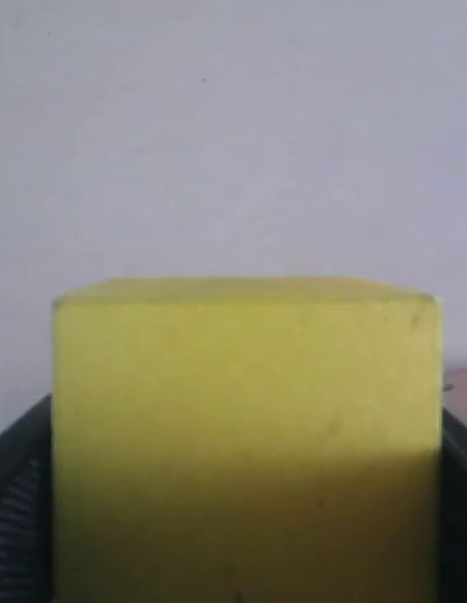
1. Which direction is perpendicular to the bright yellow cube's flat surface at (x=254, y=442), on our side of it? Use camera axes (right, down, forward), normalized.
(0.04, 0.08, -1.00)
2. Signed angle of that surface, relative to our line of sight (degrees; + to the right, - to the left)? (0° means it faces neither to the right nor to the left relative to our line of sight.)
4
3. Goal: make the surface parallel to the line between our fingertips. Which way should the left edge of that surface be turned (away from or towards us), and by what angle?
Turn it away from us by 3 deg.
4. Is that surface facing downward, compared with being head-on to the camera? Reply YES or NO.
YES
